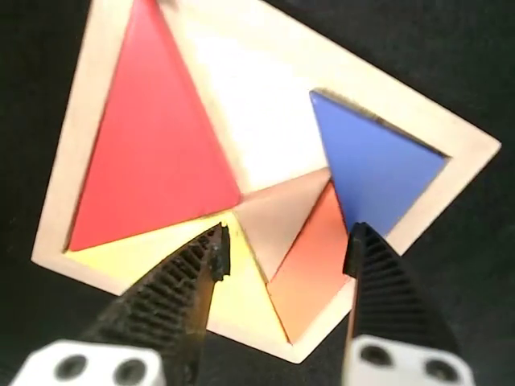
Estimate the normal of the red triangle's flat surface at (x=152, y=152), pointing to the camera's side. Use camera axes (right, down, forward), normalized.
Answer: [-0.02, 0.48, -0.88]
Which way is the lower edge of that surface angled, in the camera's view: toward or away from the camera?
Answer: away
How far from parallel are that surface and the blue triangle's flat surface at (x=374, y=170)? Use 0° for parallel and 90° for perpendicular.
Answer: 2 degrees
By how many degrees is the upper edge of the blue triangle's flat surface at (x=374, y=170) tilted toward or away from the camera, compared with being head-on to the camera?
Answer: 26 degrees toward
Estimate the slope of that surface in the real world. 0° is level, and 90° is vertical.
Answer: 2 degrees
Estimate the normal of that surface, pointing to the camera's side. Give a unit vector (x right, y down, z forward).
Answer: [-0.05, 0.48, -0.87]
